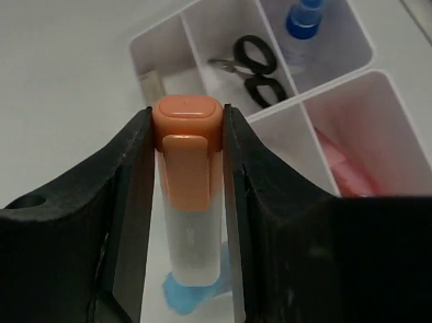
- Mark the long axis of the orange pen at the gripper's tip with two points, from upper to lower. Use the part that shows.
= (186, 94) and (195, 286)
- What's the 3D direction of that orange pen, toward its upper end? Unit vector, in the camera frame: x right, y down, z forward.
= [0.00, -0.68, -0.74]
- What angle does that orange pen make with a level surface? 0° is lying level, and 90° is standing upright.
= 55°
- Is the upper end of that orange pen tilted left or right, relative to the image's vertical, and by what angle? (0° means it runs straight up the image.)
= 3° left
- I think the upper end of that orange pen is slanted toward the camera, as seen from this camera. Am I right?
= yes
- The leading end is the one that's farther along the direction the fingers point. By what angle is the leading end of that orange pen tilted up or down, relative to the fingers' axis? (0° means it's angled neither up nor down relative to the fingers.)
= 75° up
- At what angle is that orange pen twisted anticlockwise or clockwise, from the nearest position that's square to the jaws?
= 0°
